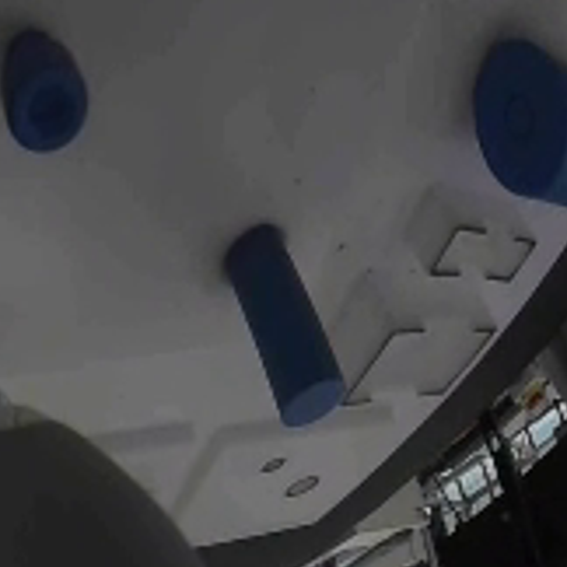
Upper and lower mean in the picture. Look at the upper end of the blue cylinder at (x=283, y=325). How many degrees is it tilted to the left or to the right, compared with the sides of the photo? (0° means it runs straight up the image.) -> 22 deg to the left.
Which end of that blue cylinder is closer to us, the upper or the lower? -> The lower end.
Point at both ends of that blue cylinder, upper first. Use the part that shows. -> (x=244, y=234) and (x=318, y=419)
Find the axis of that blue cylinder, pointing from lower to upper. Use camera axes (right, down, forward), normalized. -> (-0.41, -0.74, 0.53)
